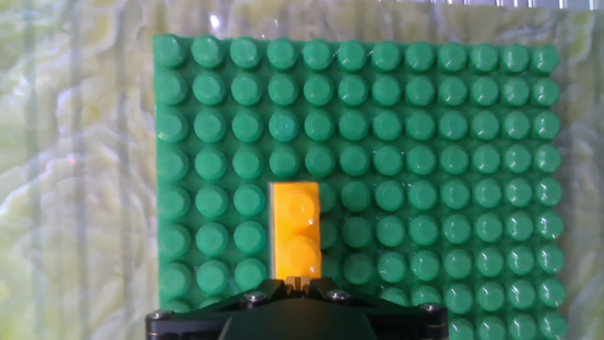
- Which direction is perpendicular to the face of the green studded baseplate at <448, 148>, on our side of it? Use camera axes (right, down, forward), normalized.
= [0.13, -0.02, -0.99]
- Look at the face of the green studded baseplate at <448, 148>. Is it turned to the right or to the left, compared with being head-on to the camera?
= To the right
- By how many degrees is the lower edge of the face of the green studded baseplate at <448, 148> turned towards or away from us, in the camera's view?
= Towards us by 4 deg
